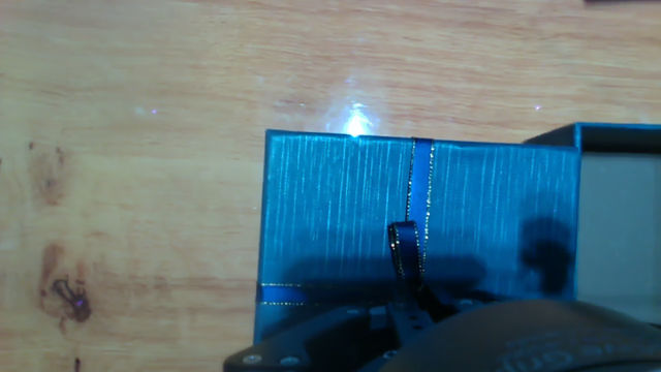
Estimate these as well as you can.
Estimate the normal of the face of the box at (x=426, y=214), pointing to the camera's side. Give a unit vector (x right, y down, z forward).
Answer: (0.03, 0.03, -1.00)
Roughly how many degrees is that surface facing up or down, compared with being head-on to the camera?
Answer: 5° down
